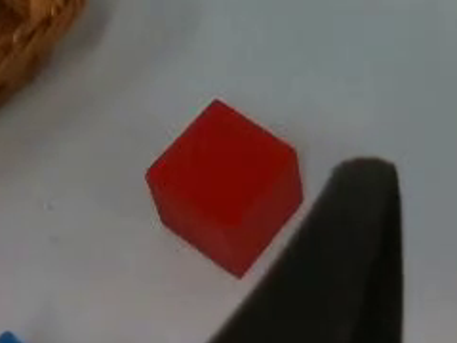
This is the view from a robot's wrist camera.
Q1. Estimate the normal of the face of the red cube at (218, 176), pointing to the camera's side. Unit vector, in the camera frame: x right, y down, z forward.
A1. (-0.13, -0.50, -0.85)

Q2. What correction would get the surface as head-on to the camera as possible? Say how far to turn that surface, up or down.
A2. turn it 30 deg down

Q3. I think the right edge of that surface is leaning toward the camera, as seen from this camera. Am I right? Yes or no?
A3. yes

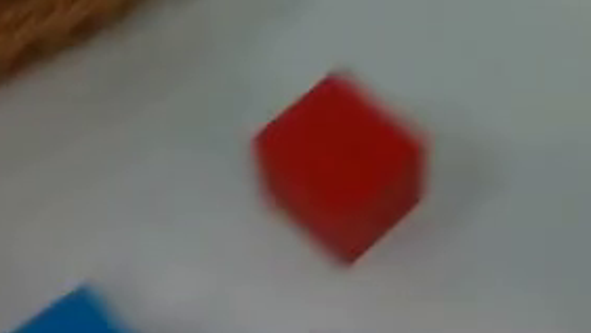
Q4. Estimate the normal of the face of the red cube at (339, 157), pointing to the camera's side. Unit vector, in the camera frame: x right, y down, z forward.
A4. (-0.05, -0.52, -0.85)

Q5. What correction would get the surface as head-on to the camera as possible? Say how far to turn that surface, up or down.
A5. turn it 32 deg down

